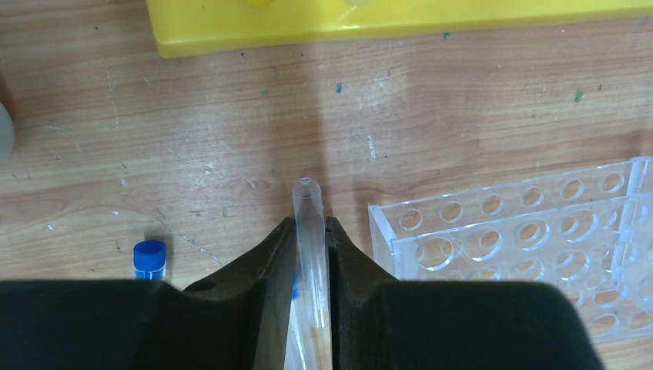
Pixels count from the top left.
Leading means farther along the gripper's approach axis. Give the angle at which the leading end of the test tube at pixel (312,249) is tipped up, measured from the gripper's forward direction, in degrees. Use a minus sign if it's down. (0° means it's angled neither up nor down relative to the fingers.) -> 61
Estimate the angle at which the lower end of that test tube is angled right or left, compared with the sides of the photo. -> right by 4 degrees
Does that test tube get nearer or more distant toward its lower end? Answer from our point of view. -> more distant
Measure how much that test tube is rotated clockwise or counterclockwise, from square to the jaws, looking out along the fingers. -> counterclockwise by 4 degrees
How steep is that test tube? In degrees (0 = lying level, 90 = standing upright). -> 1 degree
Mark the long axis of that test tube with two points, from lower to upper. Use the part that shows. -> (318,327) and (306,177)
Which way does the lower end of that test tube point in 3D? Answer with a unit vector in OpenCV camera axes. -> (0.05, 0.93, 0.36)
